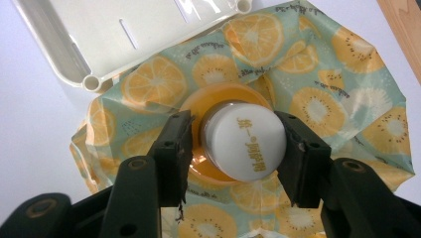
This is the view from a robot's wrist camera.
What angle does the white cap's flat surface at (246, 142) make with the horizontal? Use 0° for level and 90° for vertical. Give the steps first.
Normal (right, down, forward): x=0.06, y=-0.06, z=-1.00
Up: x=0.12, y=0.02, z=-0.99
Result: 6°

